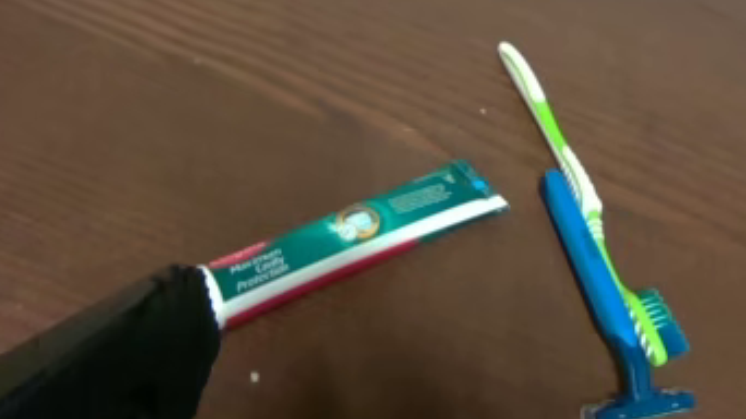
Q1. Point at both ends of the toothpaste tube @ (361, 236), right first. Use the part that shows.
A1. (495, 176) and (211, 303)

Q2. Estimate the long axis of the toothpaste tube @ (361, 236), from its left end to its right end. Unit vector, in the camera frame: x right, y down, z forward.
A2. x=0.79, y=-0.32, z=0.52

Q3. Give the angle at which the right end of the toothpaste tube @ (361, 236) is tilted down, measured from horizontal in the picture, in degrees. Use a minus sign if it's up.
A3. -24

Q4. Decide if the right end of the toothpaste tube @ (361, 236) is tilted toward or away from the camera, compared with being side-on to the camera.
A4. Away from the camera

